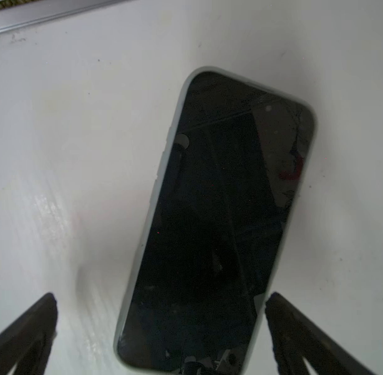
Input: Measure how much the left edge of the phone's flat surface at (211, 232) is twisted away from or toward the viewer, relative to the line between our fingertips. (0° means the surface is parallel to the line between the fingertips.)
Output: 5° toward
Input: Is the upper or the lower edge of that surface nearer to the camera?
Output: Upper
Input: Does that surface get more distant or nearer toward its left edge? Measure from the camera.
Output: Nearer
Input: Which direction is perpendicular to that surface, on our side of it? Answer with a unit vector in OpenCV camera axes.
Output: [0.25, 0.08, -0.97]
